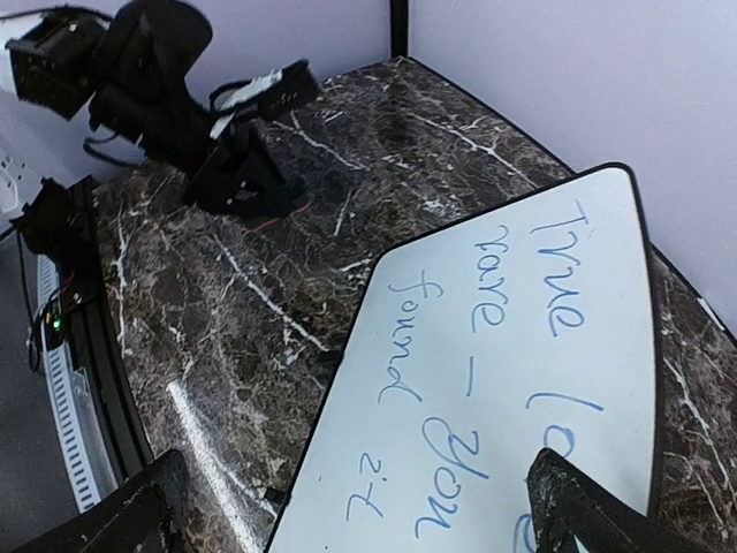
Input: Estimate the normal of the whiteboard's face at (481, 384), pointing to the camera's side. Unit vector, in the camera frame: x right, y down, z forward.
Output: (-0.69, -0.56, -0.46)
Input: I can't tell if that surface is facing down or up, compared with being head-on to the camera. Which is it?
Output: up
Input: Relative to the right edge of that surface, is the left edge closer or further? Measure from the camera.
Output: further
